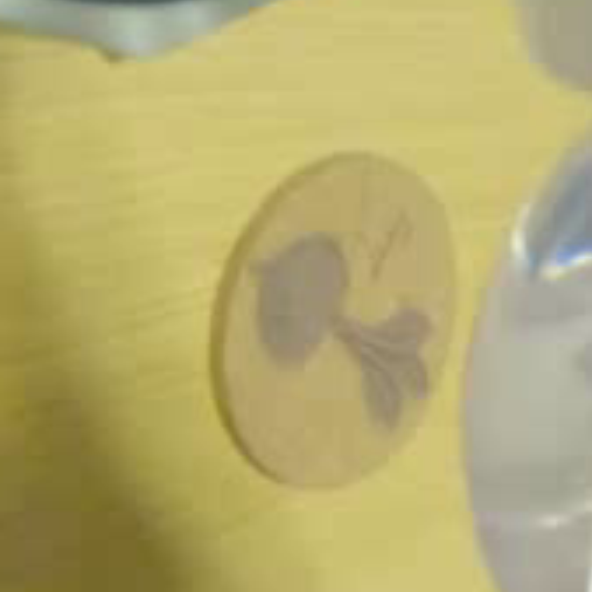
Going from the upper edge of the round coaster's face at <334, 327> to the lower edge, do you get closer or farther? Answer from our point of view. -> Farther.
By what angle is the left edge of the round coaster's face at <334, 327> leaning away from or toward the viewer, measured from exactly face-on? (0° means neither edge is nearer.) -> 50 degrees toward.
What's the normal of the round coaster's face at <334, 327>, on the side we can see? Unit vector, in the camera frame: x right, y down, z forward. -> [0.72, 0.20, -0.67]
